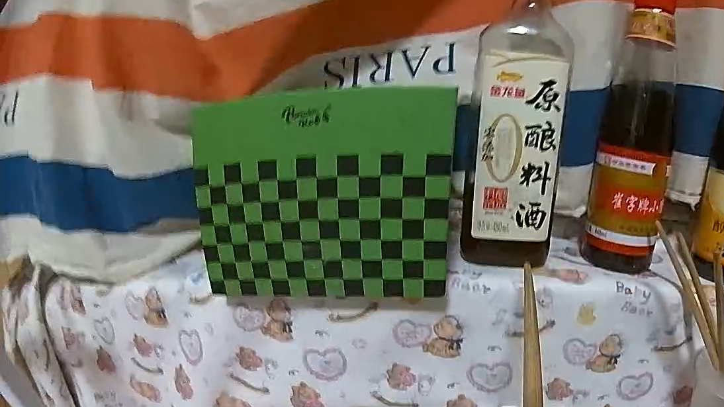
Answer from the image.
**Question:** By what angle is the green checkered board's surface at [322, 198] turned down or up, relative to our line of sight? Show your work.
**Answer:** Normal (right, down, forward): x=-0.20, y=0.26, z=-0.95
Result: down by 15 degrees

